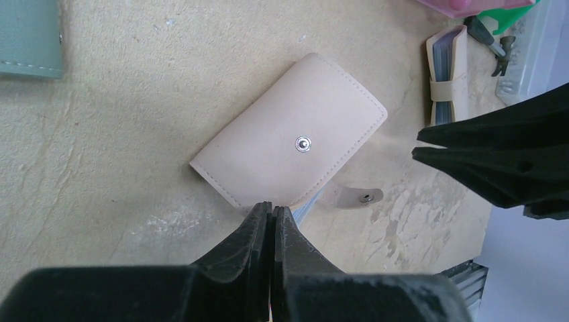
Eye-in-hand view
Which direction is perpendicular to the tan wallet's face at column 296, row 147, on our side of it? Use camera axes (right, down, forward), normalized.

[0.09, -0.14, -0.99]

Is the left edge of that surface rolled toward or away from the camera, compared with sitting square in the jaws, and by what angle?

Toward by 5°.

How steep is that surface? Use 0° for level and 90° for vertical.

39°.

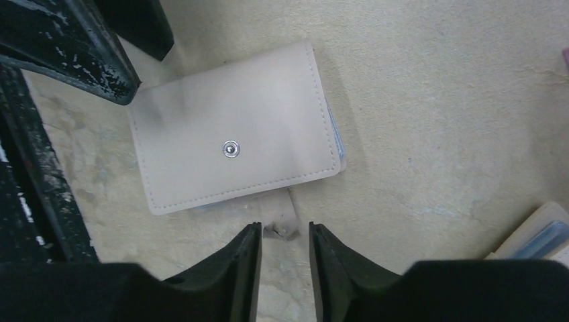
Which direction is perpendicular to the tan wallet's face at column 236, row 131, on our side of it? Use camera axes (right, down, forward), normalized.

[-0.11, 0.11, -0.99]

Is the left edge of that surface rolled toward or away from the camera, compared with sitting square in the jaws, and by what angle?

Away by 6°.

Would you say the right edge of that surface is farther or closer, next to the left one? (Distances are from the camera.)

Closer.

